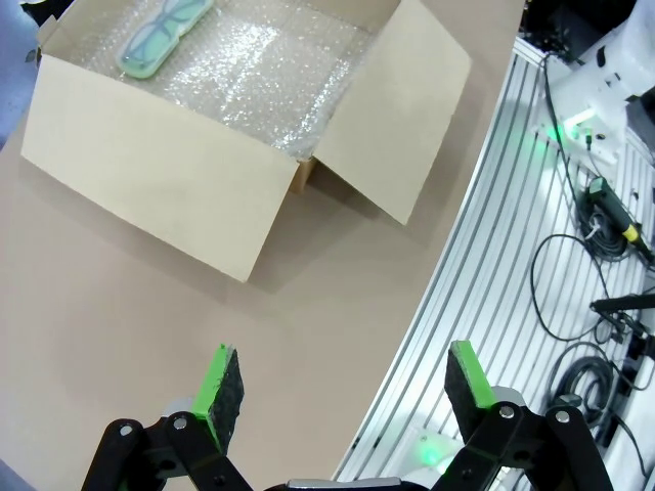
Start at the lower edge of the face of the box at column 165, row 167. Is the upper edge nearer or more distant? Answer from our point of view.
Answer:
nearer
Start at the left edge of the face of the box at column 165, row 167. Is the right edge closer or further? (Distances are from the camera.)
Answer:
closer
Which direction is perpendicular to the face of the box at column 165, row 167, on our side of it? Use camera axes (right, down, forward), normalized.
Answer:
x=-0.12, y=0.31, z=-0.94
